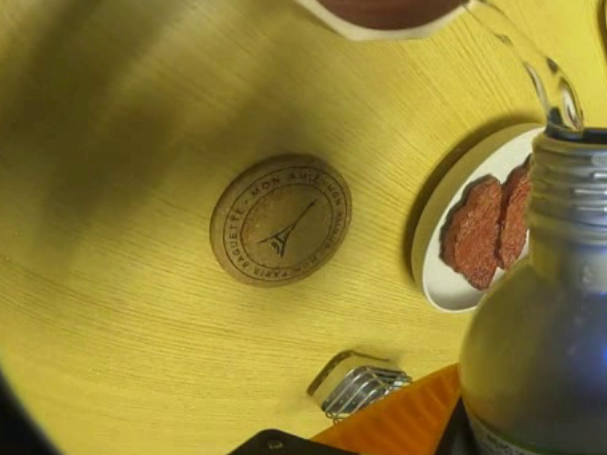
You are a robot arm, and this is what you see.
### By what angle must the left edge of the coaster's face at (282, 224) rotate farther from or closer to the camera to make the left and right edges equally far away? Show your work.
Normal (right, down, forward): [0.45, 0.48, -0.76]
Result: turn it farther from the camera by 28°

